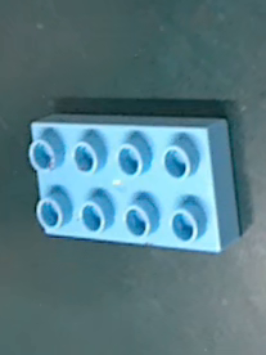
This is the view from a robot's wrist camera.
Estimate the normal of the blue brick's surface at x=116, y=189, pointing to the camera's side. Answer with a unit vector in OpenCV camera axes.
x=-0.62, y=0.31, z=-0.72
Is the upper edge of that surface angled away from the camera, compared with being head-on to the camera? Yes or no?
no
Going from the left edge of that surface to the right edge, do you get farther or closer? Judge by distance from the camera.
closer
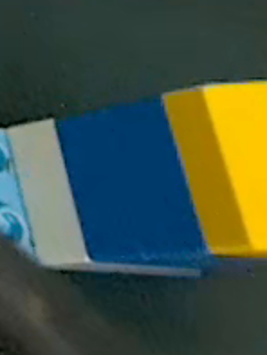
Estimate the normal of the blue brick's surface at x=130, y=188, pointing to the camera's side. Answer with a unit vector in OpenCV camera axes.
x=-0.70, y=0.09, z=-0.71
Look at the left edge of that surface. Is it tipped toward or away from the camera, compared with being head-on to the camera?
away from the camera
